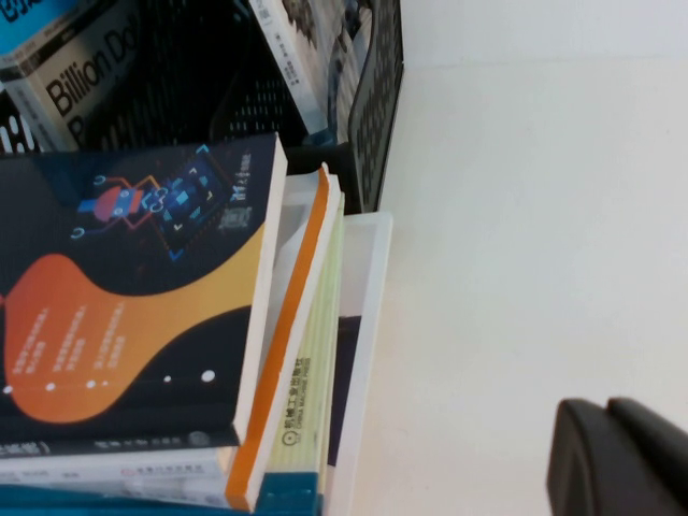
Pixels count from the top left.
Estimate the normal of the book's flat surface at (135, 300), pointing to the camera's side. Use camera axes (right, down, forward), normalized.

[-0.12, -0.70, -0.70]

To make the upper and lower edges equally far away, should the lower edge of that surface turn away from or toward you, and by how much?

turn it 44 deg away from me

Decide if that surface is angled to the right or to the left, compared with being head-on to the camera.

to the left

